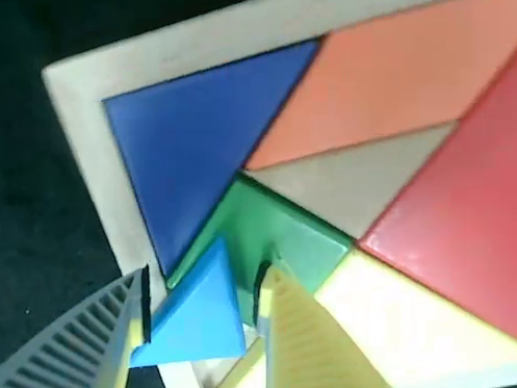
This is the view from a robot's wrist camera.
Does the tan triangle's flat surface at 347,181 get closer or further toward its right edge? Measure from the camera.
Further

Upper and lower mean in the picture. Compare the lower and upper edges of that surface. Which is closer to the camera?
Upper

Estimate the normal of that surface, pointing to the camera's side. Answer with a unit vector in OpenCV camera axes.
(0.13, 0.41, -0.91)

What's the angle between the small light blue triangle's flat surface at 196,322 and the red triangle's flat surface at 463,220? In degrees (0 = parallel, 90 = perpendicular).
1°

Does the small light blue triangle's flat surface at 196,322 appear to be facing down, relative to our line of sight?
Yes

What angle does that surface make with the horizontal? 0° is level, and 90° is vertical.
2°

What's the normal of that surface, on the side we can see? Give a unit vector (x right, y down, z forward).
(0.14, 0.41, -0.90)

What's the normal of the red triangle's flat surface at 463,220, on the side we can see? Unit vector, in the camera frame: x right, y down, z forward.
(0.15, 0.39, -0.91)

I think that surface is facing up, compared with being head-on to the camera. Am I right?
No

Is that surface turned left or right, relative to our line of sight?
Right

